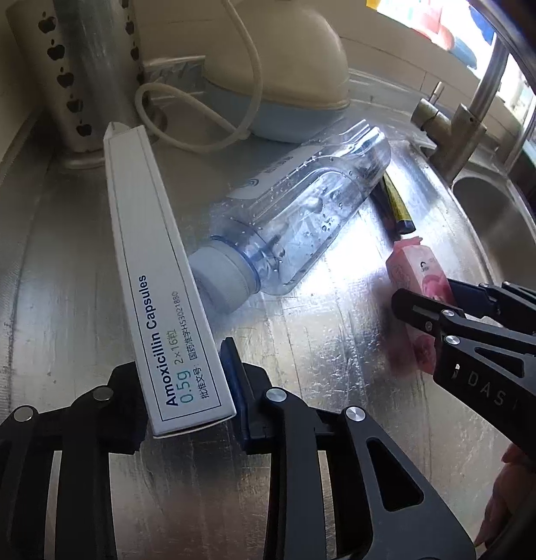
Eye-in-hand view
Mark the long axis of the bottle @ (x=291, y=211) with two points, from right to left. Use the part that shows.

(x=377, y=126) and (x=201, y=296)

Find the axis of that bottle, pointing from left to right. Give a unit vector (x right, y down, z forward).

x=0.64, y=-0.65, z=0.41

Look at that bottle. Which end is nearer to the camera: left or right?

Left

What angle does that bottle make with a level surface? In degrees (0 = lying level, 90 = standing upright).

3 deg

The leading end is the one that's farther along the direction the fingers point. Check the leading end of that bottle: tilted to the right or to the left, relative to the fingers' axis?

Right

